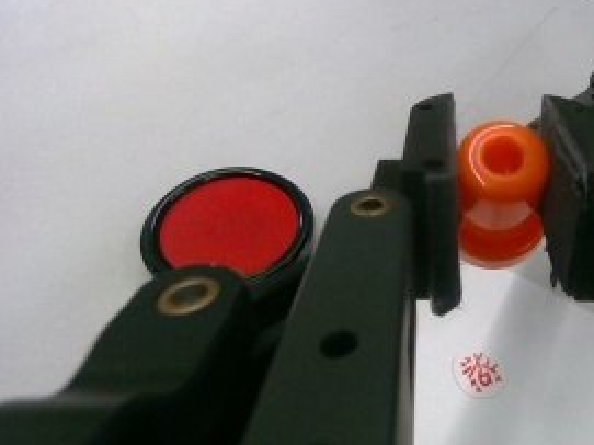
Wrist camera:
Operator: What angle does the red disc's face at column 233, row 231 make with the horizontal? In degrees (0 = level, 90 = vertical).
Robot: 1 degree
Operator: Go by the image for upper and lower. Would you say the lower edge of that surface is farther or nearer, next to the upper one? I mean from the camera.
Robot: nearer
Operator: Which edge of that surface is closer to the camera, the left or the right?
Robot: right
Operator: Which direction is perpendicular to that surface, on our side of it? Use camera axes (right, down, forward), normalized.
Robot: x=-0.07, y=-0.59, z=-0.81
